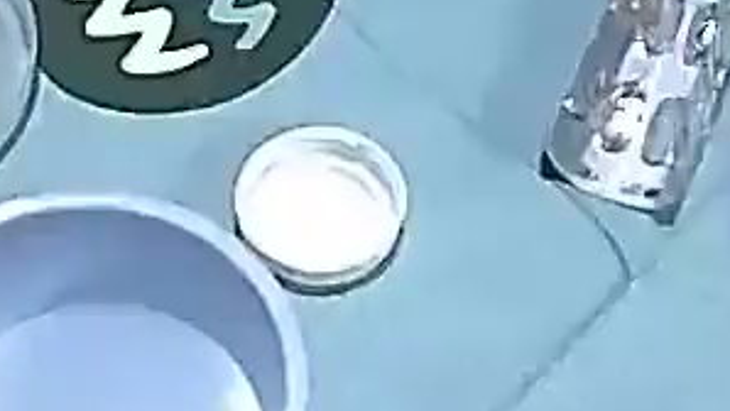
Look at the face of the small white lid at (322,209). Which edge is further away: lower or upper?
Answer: the upper edge
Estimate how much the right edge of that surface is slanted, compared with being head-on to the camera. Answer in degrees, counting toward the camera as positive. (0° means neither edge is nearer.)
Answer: -3
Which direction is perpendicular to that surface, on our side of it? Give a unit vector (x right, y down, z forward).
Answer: (0.07, -0.49, -0.87)
